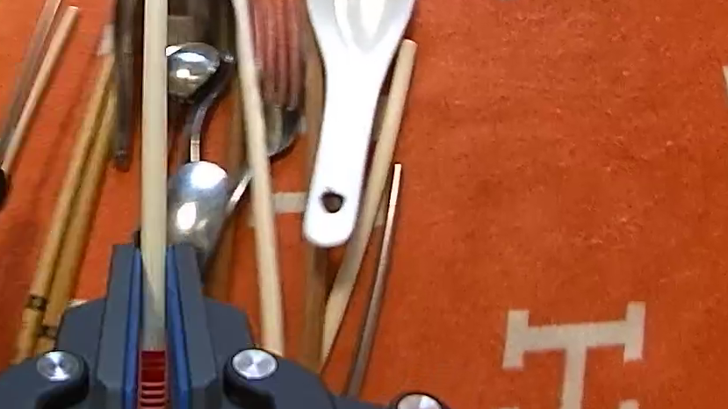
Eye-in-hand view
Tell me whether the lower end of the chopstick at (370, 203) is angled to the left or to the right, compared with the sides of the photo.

to the left

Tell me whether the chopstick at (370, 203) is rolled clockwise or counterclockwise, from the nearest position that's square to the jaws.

clockwise

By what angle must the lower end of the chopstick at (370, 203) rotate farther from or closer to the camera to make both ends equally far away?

turn it farther from the camera by 14 degrees

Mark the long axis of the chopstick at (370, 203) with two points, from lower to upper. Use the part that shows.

(316, 363) and (408, 39)

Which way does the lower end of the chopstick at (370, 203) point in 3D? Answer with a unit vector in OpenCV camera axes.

x=-0.27, y=0.94, z=-0.21

